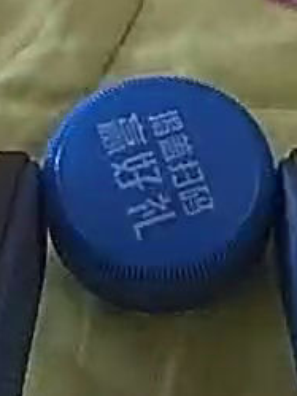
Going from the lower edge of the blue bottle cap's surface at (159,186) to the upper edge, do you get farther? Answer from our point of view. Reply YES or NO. YES
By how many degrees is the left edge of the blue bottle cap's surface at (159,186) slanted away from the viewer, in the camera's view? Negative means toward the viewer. 4
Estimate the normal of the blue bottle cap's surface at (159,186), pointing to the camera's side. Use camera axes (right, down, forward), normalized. [-0.07, -0.33, -0.94]
